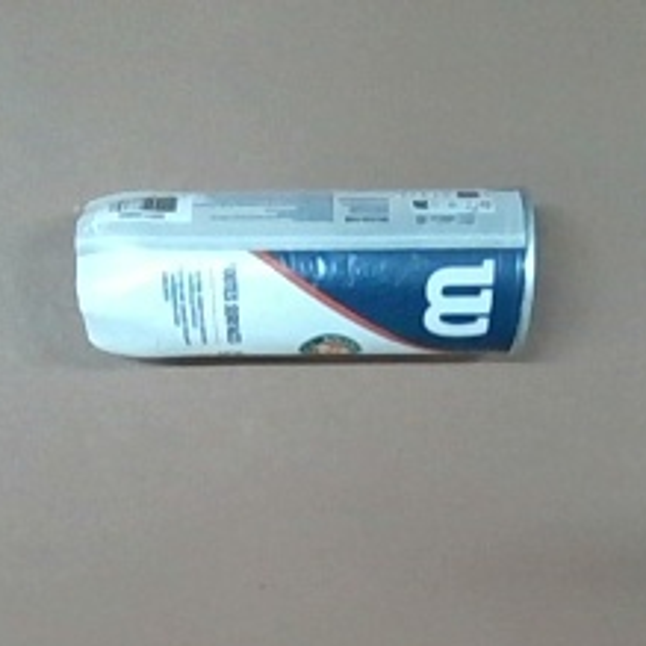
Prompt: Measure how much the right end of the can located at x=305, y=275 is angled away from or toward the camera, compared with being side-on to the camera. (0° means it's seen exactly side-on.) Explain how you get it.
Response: Ends: right x=534, y=270; left x=77, y=282
Axis, left to right (right, down, forward): [1.00, -0.02, 0.01]
Result: 0 degrees

